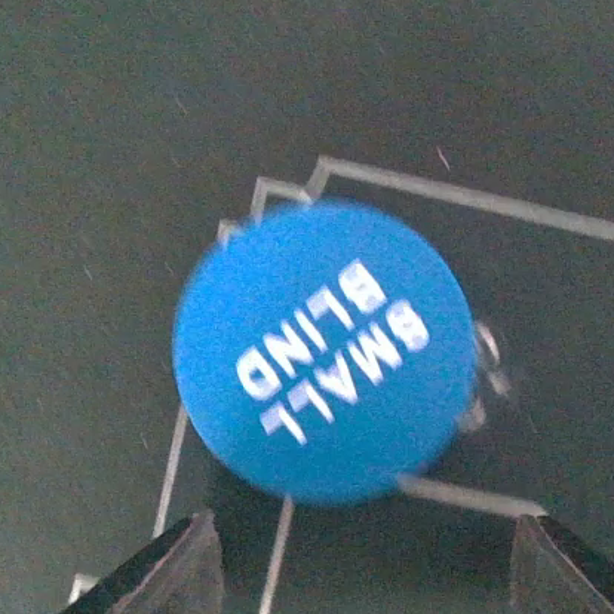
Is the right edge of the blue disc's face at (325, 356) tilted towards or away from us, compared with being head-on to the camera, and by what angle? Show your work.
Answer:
Normal (right, down, forward): (-0.07, -0.03, -1.00)
Result: 2° towards us
